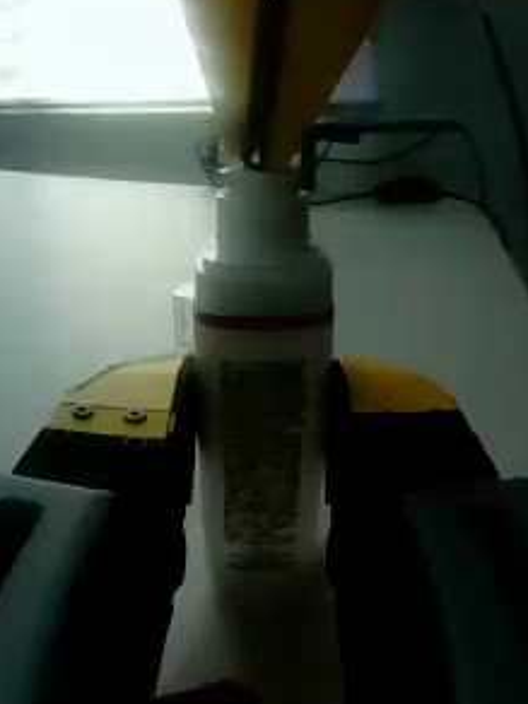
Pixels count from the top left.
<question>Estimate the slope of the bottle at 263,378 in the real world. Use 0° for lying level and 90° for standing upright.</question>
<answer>82 deg.</answer>
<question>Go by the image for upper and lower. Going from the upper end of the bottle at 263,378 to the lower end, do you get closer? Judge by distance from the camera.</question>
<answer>Nope.</answer>
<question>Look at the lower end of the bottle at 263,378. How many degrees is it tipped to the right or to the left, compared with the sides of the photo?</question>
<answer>To the right by 1 deg.</answer>
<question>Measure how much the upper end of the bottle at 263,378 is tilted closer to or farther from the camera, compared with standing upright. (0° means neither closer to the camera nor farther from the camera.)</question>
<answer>Farther from the camera by 8 deg.</answer>
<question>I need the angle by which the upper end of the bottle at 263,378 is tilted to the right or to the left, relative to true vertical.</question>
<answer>To the left by 2 deg.</answer>
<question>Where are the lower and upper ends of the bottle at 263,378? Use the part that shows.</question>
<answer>265,582 and 259,169</answer>
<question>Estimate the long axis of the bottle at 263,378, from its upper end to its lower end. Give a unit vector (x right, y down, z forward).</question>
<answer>(0.02, 0.95, 0.31)</answer>
